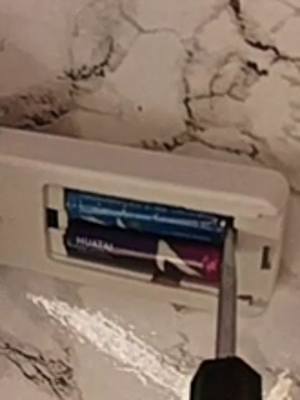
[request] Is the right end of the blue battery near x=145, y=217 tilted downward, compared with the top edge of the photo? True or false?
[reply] true
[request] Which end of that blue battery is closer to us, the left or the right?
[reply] right
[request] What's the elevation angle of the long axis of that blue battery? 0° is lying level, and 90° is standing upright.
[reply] 11 degrees
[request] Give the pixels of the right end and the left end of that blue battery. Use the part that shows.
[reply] x=226, y=231 and x=63, y=203
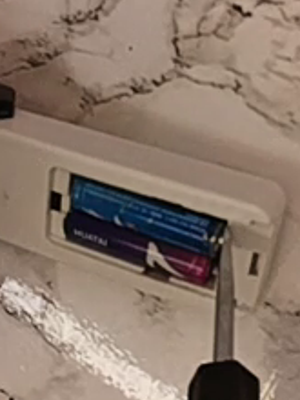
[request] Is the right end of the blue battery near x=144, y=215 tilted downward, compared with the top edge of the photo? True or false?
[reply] true
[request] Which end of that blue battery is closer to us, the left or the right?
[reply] right
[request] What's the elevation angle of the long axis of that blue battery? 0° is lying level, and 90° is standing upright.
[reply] 3 degrees
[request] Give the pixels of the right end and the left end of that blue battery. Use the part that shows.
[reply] x=220, y=239 and x=67, y=190
